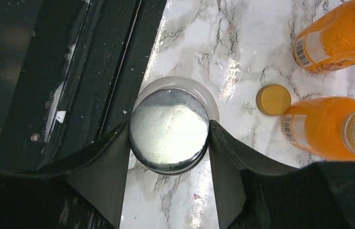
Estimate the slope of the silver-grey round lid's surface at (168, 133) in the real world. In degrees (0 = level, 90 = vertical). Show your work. Normal (right, down, forward): [-0.06, -0.21, -0.98]
Up: [-0.03, 0.02, -1.00]
Result: 13°
